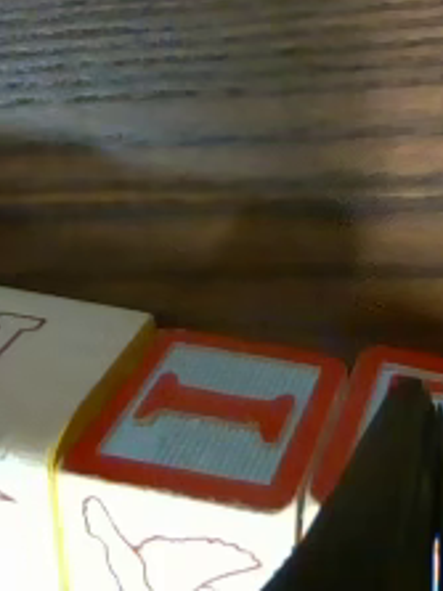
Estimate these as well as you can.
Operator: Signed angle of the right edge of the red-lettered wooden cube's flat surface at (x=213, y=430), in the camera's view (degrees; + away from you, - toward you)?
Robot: -5
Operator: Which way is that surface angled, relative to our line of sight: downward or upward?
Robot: up
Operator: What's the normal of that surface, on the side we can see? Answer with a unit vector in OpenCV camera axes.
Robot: (-0.04, -0.81, -0.59)
